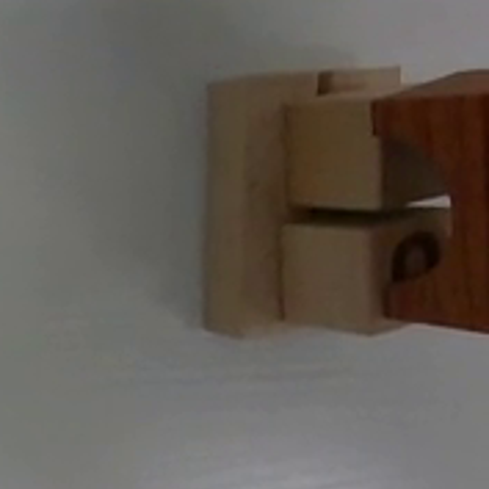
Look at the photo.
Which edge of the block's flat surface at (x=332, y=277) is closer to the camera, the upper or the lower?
Upper
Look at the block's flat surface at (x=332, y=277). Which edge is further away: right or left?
Left
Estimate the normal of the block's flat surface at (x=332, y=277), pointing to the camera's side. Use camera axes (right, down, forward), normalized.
(-0.69, 0.20, -0.69)
